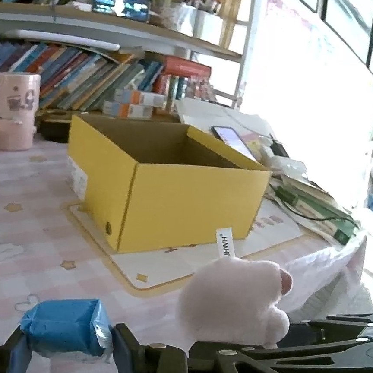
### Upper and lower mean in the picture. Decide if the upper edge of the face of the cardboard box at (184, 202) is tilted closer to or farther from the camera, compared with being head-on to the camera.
closer

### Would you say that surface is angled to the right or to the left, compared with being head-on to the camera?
right

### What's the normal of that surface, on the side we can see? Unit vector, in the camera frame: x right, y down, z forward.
[0.56, 0.46, -0.69]

